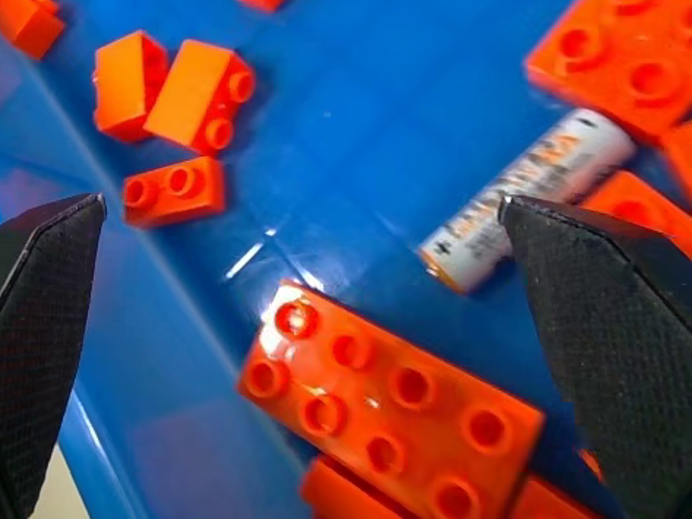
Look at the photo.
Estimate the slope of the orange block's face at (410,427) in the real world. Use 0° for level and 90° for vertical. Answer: 5°
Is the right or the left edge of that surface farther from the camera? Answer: the left edge
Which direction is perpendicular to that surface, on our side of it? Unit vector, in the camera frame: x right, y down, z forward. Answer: (-0.32, -0.22, -0.92)
